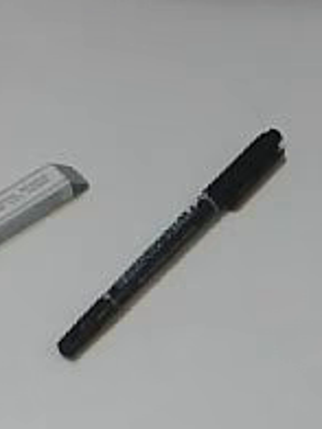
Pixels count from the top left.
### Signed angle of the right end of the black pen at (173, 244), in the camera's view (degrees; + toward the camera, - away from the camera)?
-26

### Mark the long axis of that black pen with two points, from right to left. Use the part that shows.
(283, 137) and (61, 352)

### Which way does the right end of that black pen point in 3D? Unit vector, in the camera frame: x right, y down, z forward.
[0.66, -0.62, 0.43]

